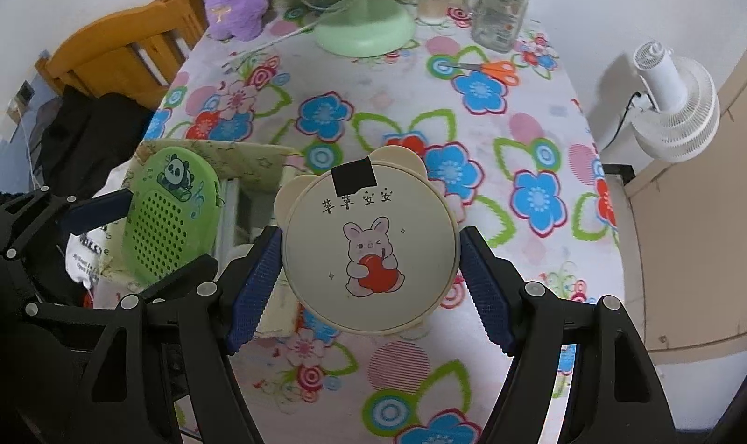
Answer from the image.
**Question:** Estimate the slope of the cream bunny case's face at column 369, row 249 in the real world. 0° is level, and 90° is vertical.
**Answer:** 9°.

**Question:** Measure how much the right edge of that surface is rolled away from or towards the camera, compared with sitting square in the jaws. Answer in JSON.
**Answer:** {"direction": "towards", "degrees": 1}

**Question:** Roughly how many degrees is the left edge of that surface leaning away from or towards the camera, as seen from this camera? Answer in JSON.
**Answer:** {"direction": "away", "degrees": 1}

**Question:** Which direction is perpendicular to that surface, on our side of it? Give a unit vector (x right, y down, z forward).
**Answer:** [-0.01, -0.16, -0.99]

